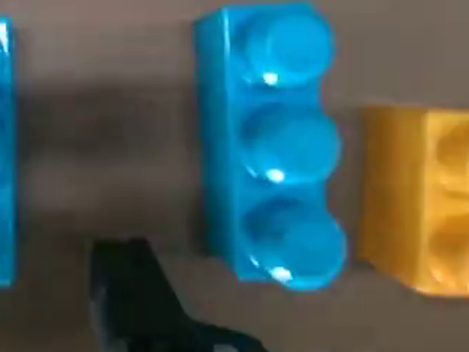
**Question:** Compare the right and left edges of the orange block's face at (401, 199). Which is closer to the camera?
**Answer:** right

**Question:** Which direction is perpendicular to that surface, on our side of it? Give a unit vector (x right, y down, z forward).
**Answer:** (-0.94, 0.00, -0.34)

